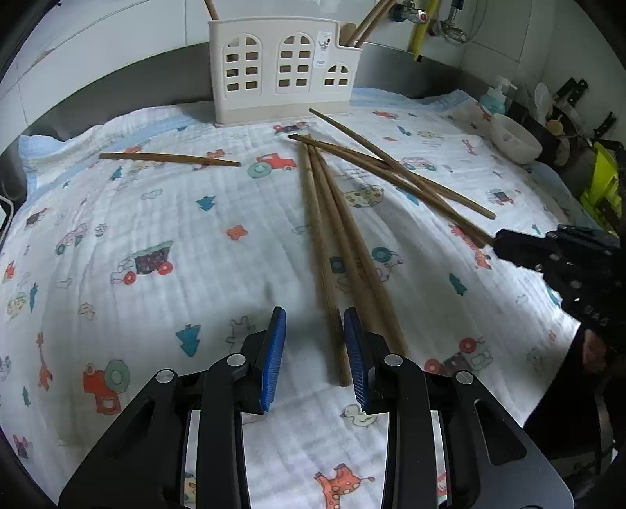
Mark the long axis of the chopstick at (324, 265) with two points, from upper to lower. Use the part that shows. (301, 143) and (345, 387)
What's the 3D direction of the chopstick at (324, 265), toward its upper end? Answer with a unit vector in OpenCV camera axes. (-0.13, -0.82, 0.55)
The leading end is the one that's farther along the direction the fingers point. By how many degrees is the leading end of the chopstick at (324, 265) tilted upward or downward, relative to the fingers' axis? 41° upward
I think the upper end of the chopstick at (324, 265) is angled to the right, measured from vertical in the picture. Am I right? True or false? False
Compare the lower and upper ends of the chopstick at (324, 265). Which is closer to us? The lower end
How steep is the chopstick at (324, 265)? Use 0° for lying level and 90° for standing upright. 1°
